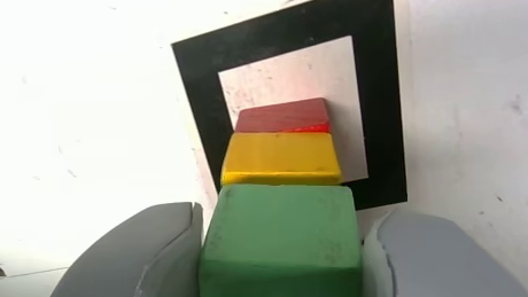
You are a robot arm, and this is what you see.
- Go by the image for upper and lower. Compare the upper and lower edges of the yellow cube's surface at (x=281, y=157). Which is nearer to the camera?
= Lower.
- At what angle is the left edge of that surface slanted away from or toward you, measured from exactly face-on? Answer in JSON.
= {"direction": "away", "degrees": 1}
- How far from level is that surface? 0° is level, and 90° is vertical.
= 87°.
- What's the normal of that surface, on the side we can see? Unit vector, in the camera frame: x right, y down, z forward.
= [-0.02, -0.92, -0.40]
